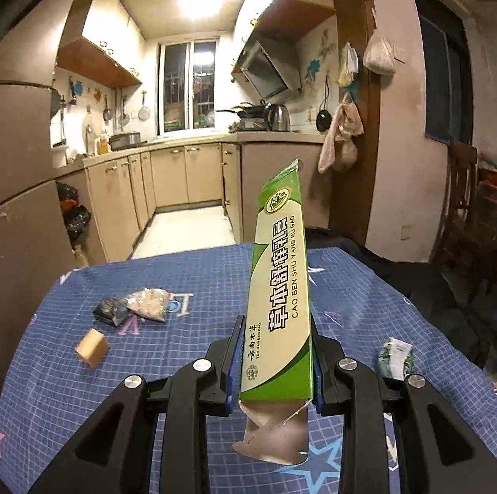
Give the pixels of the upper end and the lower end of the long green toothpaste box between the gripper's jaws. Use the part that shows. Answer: x=280, y=159 and x=274, y=464
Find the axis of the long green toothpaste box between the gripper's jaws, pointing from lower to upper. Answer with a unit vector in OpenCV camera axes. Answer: [0.09, -0.78, 0.62]
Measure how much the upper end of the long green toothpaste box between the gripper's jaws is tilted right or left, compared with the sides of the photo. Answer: Right by 1 degree
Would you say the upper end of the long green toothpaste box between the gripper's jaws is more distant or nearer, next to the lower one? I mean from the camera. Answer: More distant
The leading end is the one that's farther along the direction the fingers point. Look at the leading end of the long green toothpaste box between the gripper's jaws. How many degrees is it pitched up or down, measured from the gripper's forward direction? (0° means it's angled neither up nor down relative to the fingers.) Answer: Up by 39 degrees
